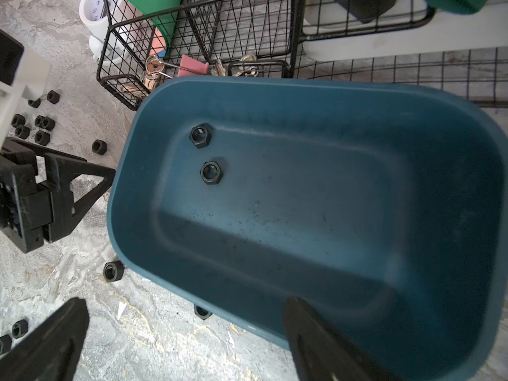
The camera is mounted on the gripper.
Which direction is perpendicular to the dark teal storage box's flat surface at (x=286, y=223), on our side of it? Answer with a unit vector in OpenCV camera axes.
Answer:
[-0.07, -0.19, -0.98]
